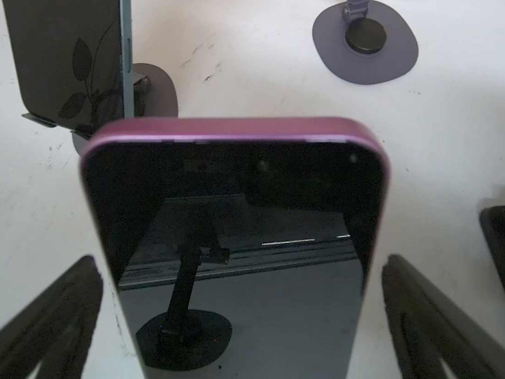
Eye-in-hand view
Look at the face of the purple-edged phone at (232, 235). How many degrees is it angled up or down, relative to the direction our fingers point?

0°

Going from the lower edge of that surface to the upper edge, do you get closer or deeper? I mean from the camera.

Closer

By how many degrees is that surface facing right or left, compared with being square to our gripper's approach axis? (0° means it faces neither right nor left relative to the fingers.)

2° left

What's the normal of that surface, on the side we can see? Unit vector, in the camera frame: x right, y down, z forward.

(-0.01, 0.68, -0.73)

